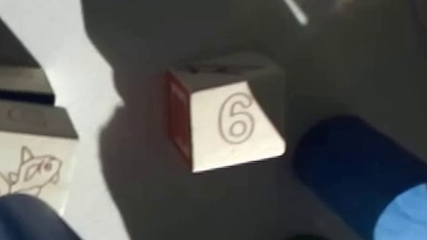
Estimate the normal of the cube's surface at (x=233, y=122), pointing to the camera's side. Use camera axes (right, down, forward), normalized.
(0.31, 0.31, -0.90)
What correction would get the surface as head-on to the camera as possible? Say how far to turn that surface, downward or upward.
turn it 20° upward
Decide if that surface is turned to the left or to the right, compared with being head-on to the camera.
to the right
